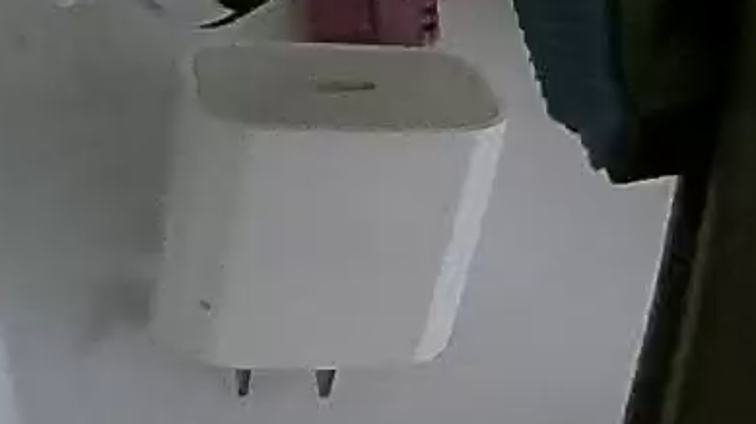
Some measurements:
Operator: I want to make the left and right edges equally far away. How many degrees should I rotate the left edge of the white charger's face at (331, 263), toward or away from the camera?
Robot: Turn it 14° away from the camera.
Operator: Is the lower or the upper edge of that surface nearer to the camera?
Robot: Upper.
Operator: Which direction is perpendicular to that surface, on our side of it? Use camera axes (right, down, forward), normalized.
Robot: x=0.25, y=0.41, z=-0.88
